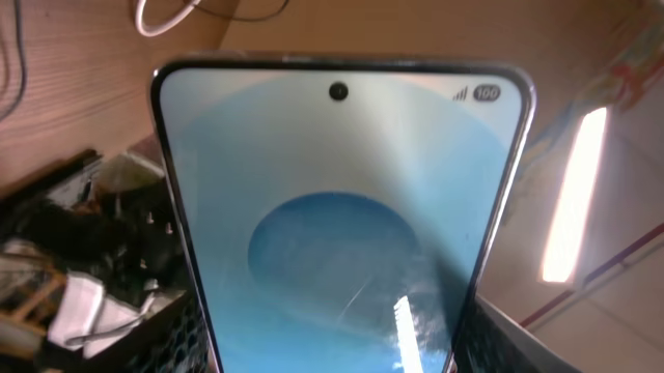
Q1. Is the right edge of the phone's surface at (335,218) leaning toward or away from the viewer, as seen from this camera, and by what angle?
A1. 1° toward.

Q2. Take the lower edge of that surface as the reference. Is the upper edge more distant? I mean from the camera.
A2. No.

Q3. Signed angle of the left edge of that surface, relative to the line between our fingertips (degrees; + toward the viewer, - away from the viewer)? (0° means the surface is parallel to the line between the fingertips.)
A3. -1

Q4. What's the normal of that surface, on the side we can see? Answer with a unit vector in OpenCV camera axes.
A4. [-0.02, 0.42, -0.90]

